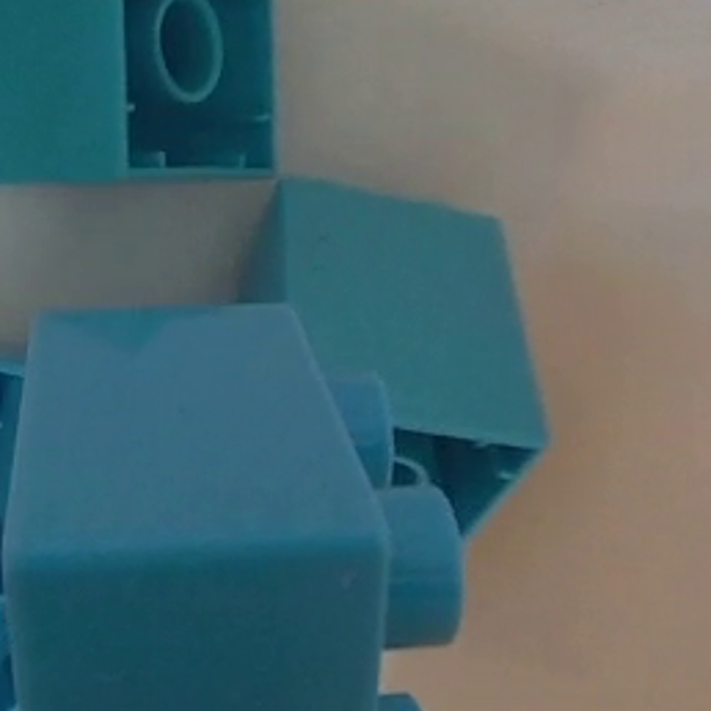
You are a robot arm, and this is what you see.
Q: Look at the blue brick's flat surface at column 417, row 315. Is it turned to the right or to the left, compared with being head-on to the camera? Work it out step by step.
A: Normal (right, down, forward): [0.38, -0.64, -0.67]
Result: To the right.
